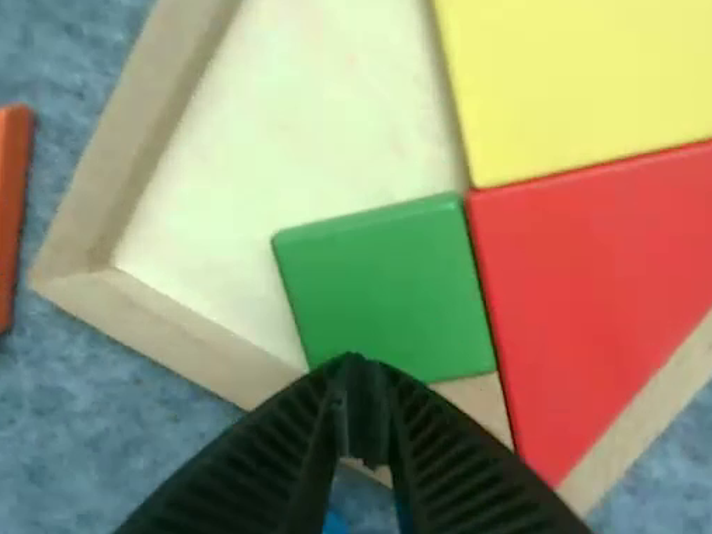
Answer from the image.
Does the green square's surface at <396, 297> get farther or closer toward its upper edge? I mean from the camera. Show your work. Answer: Normal (right, down, forward): [-0.15, 0.31, -0.94]
Result: Closer.
